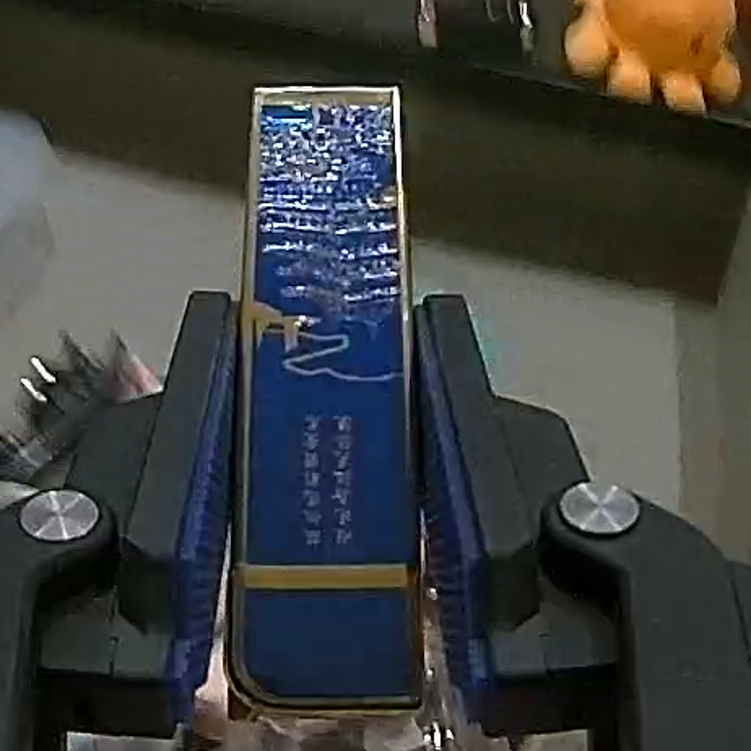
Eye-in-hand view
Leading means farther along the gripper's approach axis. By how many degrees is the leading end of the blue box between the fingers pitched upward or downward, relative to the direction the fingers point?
34° up
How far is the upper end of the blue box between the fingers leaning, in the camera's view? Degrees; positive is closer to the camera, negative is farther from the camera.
-25
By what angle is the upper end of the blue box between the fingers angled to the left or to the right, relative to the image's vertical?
2° right
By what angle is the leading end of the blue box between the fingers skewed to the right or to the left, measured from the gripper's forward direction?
3° right
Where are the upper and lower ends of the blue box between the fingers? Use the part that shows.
336,87 and 314,711
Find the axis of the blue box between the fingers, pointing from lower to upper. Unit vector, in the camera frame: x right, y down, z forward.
(0.01, -0.91, 0.41)
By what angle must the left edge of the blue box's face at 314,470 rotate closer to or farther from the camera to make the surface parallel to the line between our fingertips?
0°
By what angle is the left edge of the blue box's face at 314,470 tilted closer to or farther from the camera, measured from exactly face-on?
1° closer
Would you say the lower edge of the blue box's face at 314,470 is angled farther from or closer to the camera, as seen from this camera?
Closer
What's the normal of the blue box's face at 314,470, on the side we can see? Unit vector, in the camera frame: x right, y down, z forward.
(0.06, -0.41, -0.91)
